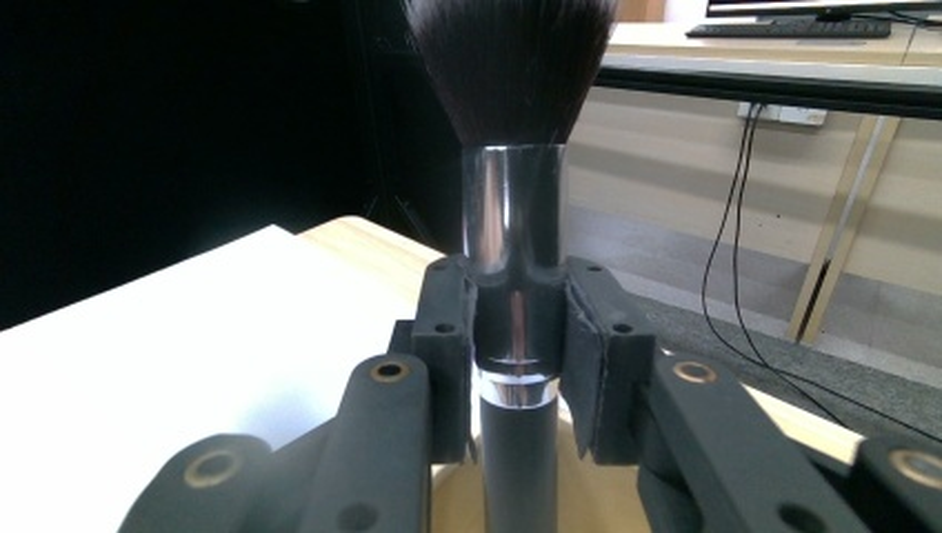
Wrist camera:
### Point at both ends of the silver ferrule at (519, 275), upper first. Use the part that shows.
(513, 146) and (526, 405)

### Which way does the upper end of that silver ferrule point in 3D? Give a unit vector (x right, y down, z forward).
x=-0.08, y=-0.95, z=-0.32

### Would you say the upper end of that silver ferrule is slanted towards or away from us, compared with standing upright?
away

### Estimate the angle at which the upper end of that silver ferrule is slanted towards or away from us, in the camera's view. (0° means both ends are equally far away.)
21 degrees towards

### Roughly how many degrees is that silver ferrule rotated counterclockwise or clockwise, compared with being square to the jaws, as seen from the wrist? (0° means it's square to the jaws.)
5 degrees CCW

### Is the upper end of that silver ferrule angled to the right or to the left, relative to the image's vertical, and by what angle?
3 degrees left

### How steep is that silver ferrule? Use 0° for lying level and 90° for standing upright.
76 degrees

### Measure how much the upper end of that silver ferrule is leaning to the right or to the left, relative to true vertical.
3 degrees left

